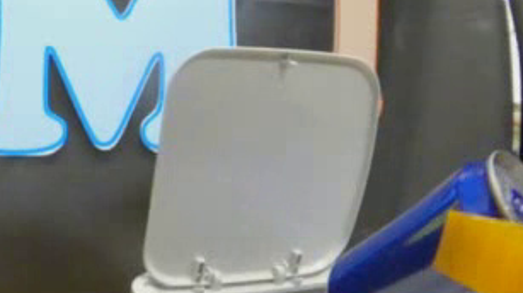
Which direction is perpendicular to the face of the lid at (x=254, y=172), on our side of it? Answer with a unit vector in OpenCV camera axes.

(0.48, 0.17, -0.86)

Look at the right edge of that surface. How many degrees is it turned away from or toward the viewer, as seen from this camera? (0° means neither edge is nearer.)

29 degrees away

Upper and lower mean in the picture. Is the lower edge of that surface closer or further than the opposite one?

further

